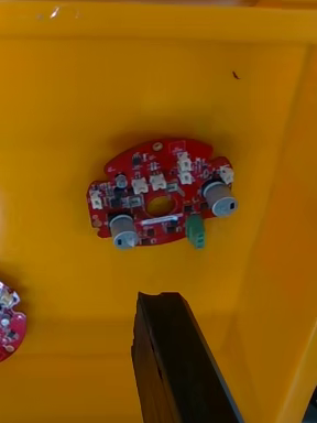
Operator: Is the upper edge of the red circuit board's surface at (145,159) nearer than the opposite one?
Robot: Yes.
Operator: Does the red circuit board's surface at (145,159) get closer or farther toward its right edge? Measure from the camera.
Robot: Farther.
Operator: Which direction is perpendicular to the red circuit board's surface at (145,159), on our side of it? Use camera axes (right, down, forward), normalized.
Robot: [0.27, 0.71, -0.65]
